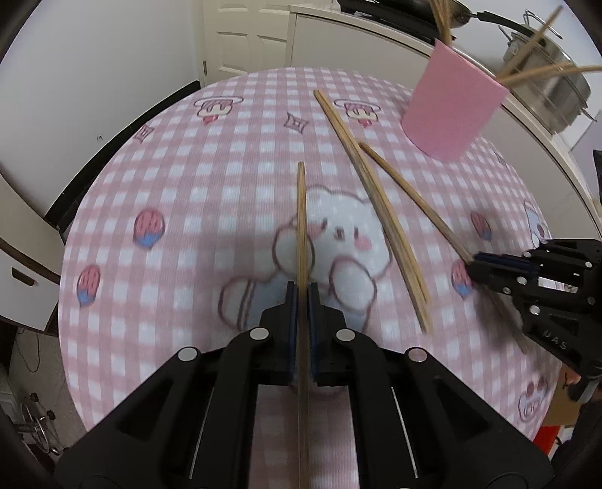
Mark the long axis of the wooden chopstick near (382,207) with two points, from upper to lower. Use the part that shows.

(315,89) and (431,332)

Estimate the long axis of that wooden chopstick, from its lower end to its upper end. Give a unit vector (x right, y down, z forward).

(-0.27, -0.90, 0.36)

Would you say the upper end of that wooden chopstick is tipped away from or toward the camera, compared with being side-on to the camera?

away

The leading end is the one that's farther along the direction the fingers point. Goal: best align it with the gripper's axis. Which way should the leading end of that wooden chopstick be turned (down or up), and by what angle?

turn it down by 50 degrees

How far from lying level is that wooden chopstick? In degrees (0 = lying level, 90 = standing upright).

1 degree

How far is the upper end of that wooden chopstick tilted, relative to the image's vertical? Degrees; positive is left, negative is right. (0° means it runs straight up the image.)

26

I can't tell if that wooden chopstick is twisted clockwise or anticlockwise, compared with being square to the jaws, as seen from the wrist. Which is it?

anticlockwise

